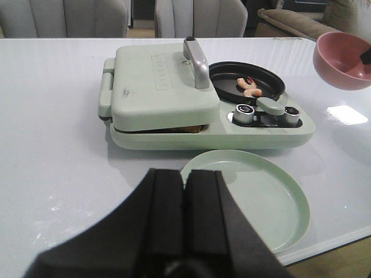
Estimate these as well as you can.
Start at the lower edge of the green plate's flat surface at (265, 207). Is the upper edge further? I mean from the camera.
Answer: Yes.
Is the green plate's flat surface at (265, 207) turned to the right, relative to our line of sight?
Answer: Yes.
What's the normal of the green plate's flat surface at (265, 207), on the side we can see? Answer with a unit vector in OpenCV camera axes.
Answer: x=0.09, y=-0.78, z=-0.62
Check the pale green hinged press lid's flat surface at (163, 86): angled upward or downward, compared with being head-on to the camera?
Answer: Up.
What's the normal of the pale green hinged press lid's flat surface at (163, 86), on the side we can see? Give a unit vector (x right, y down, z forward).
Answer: x=-0.01, y=-0.75, z=-0.66
